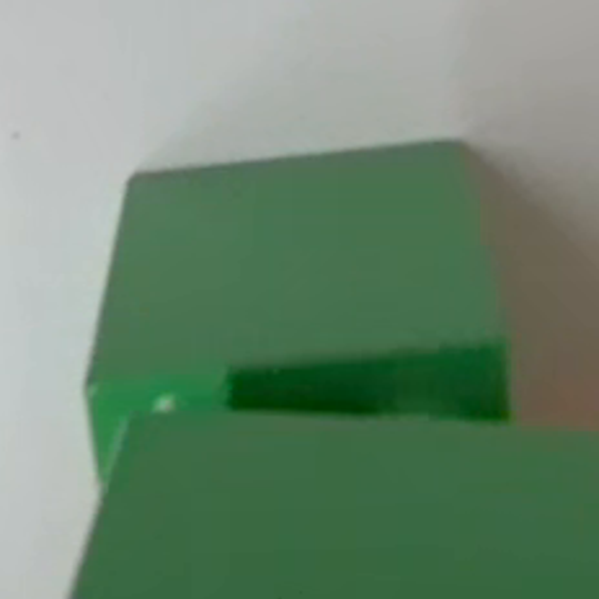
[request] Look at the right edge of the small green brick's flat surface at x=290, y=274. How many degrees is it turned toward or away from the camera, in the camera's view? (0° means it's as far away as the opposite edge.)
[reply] toward by 7 deg
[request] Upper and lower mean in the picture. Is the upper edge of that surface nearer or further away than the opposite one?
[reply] further away
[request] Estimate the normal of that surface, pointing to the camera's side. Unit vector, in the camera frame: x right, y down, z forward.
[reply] x=-0.06, y=-0.85, z=-0.53
